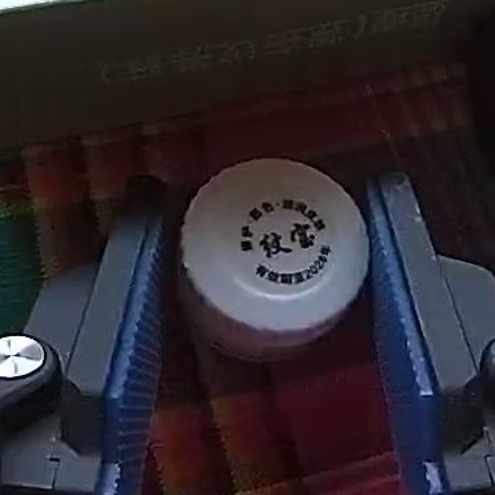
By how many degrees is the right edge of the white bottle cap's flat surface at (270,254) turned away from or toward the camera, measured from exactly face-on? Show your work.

Normal (right, down, forward): (0.08, -0.33, -0.94)
Result: 6° away from the camera.

